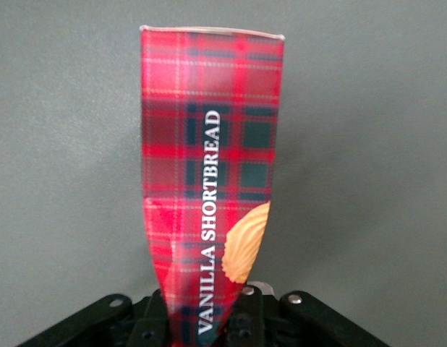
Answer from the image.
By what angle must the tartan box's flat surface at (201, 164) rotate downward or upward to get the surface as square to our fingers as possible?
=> Turn it upward by 3°.
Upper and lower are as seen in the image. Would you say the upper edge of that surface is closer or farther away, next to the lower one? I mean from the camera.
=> Closer.
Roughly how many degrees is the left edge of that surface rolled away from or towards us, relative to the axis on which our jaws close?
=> Towards us by 4°.
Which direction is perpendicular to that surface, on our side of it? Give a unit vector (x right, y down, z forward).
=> [0.05, 0.20, -0.98]
